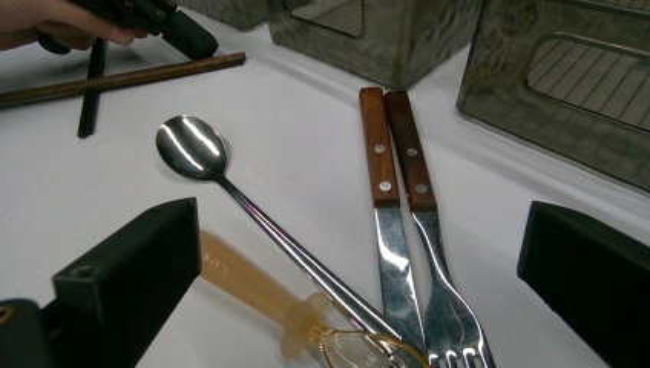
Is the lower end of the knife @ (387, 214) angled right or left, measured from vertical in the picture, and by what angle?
8° right
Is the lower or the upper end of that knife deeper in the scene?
The upper end
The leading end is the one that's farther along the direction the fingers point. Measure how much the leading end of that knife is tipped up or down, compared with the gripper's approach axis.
35° up
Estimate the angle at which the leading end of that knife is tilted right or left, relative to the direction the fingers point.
1° left
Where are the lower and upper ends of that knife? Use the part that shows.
(407, 352) and (369, 87)
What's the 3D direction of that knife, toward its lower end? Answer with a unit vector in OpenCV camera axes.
[0.01, 0.80, -0.61]
